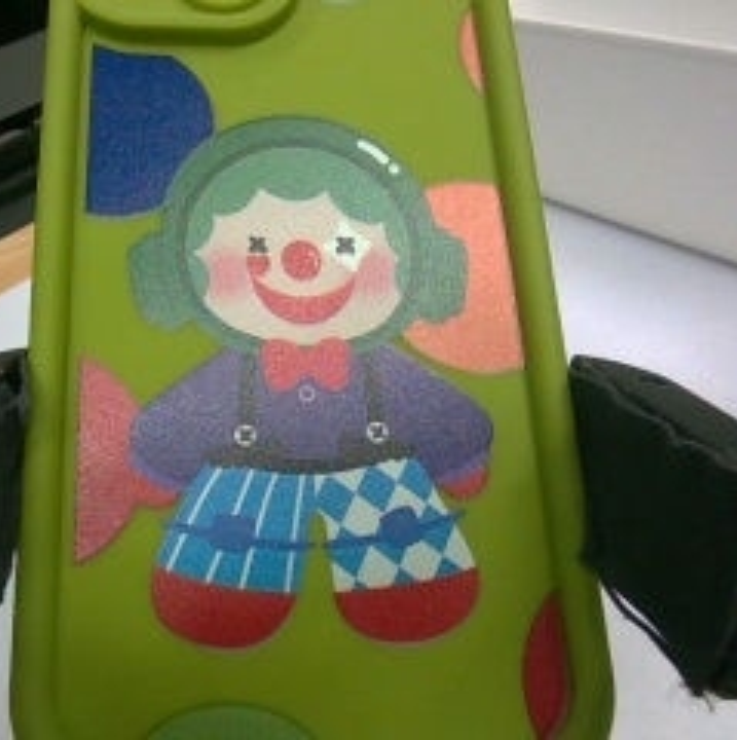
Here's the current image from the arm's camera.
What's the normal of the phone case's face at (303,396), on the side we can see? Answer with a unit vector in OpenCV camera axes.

[0.22, -0.24, -0.95]

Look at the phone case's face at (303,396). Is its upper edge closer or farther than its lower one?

farther

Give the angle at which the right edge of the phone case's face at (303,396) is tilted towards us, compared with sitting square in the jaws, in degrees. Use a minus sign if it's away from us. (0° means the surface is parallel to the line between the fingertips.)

-2

